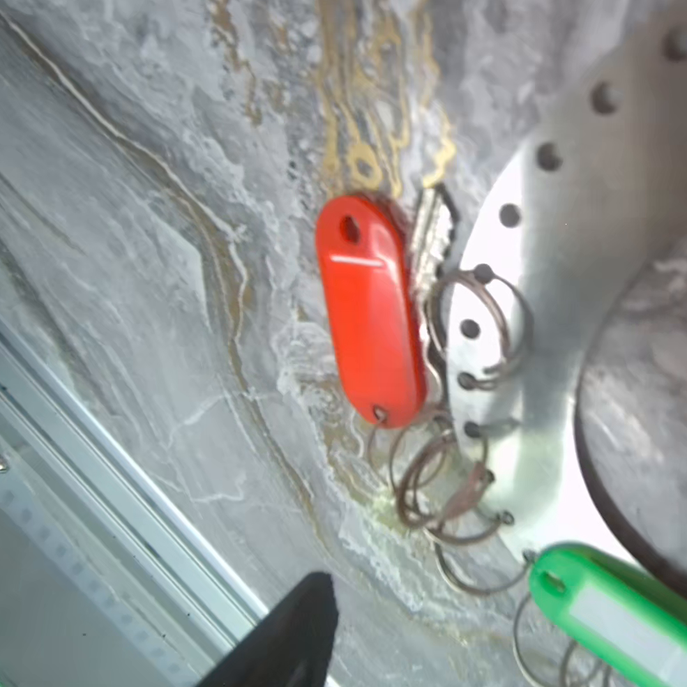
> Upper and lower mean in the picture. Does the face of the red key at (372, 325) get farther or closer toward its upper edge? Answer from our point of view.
Closer
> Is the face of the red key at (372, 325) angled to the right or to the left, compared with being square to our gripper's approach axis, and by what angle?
Left by 20°
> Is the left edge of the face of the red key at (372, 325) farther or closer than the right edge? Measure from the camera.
Farther
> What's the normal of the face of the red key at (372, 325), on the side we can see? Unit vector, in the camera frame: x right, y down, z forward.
x=-0.60, y=0.42, z=-0.68
